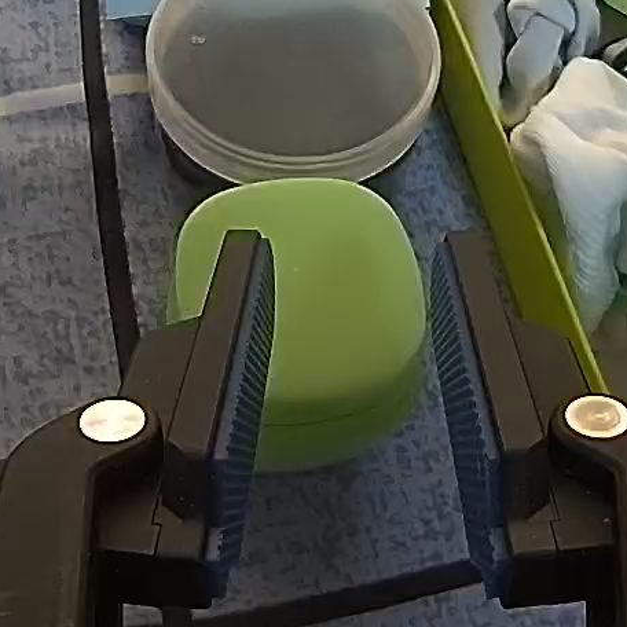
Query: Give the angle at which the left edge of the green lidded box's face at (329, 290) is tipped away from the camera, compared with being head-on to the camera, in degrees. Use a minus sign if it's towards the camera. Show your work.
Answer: Normal (right, down, forward): (0.08, -0.37, -0.93)
Result: -6
